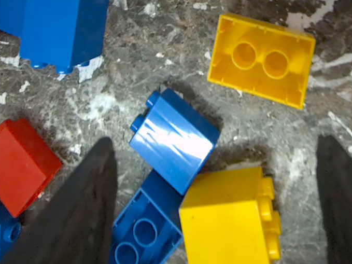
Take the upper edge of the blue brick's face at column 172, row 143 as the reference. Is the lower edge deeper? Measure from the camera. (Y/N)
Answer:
Y
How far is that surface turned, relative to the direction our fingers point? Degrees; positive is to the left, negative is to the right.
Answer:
15
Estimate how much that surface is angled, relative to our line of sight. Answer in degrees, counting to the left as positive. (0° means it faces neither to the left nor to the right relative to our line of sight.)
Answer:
19
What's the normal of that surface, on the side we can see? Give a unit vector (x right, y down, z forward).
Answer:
x=-0.30, y=0.33, z=-0.89
